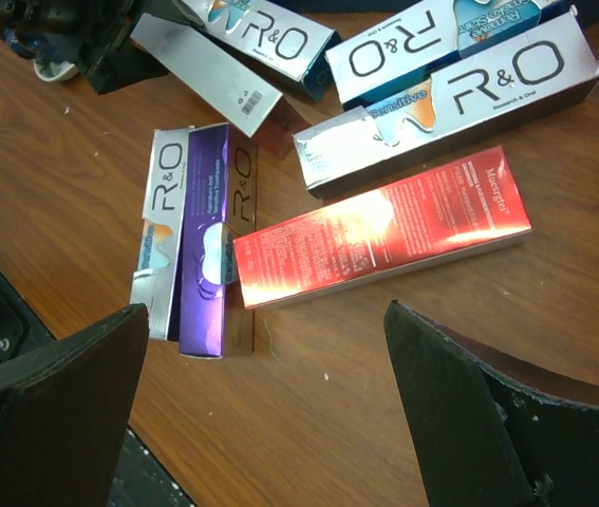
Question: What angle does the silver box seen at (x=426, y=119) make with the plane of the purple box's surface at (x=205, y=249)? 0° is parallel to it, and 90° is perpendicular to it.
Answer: 2 degrees.

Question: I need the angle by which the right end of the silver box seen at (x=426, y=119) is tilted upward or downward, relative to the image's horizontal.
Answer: 23 degrees upward.

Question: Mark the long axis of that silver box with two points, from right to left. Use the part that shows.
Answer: (x=592, y=47) and (x=301, y=173)

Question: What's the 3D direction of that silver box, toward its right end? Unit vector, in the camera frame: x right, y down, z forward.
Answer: [0.90, -0.32, -0.31]

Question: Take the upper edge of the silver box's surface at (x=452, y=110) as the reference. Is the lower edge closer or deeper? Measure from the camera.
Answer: Closer.

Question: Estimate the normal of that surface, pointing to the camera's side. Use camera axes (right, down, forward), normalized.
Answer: [-0.37, -0.14, -0.92]

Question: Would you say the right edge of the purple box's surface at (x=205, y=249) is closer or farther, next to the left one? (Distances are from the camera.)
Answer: Closer.

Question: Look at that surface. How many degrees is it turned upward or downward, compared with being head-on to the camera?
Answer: 12 degrees upward.

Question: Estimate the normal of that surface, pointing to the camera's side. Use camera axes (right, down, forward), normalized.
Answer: [-0.41, -0.16, -0.90]

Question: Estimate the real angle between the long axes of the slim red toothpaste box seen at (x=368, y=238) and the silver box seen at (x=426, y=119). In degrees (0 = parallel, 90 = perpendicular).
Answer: 1 degree.

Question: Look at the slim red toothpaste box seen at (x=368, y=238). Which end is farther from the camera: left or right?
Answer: The left end.

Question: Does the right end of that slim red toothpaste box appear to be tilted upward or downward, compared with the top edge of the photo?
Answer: Upward.

